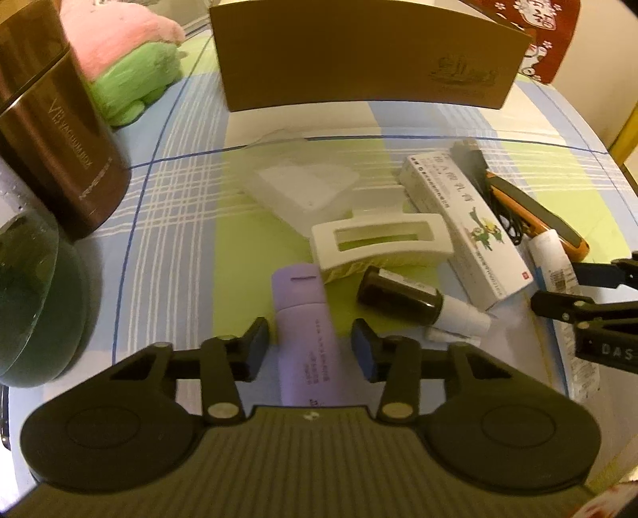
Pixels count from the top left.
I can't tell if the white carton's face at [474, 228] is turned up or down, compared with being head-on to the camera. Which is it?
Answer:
up
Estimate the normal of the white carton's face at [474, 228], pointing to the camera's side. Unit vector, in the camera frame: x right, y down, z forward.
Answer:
x=0.01, y=-0.49, z=-0.87
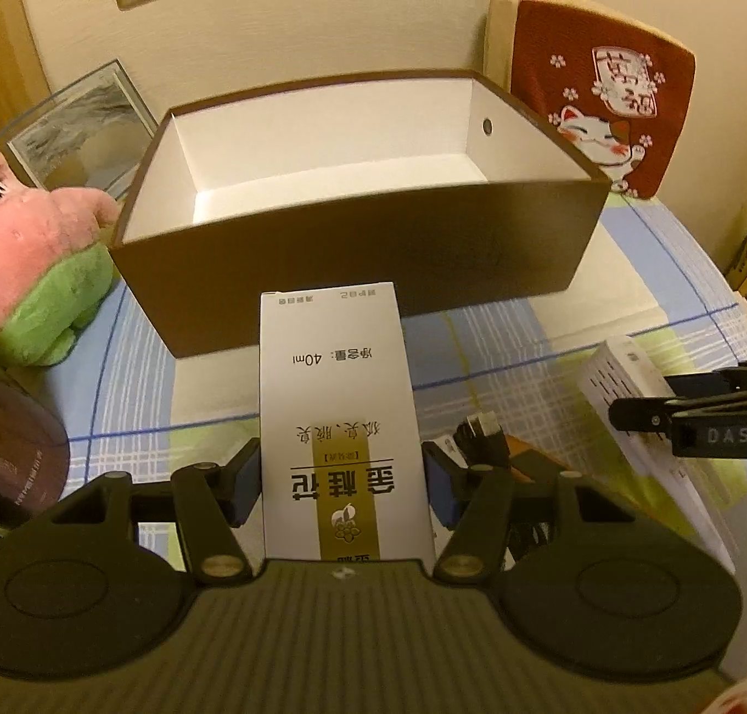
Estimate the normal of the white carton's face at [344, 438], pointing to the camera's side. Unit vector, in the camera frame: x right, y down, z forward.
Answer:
x=0.05, y=-0.37, z=-0.93
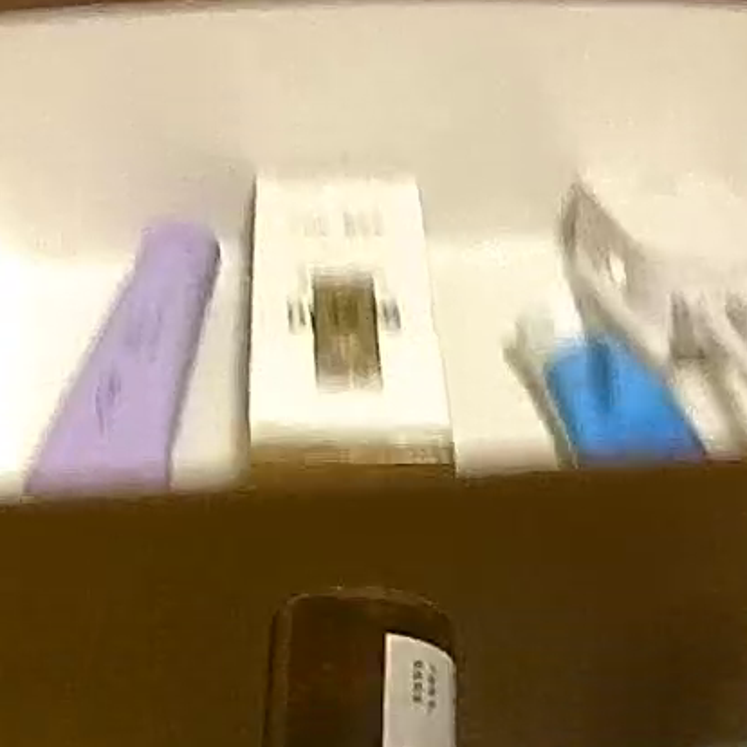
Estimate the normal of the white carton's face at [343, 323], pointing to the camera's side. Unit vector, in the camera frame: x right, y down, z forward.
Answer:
x=0.05, y=-0.75, z=-0.66
